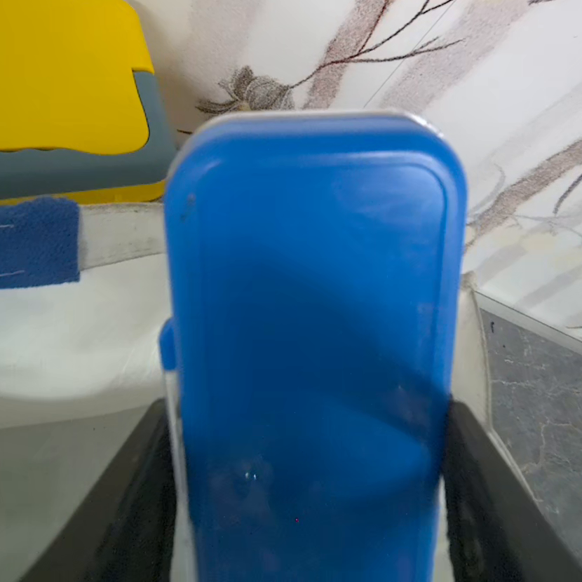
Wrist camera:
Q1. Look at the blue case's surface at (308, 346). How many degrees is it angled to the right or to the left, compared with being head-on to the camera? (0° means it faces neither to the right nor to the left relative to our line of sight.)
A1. 5 degrees to the right

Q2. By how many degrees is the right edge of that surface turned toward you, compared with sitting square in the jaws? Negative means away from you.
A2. -4

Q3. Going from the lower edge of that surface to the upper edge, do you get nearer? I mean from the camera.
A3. Yep

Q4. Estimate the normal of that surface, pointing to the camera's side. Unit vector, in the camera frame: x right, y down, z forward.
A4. x=0.04, y=0.47, z=-0.88

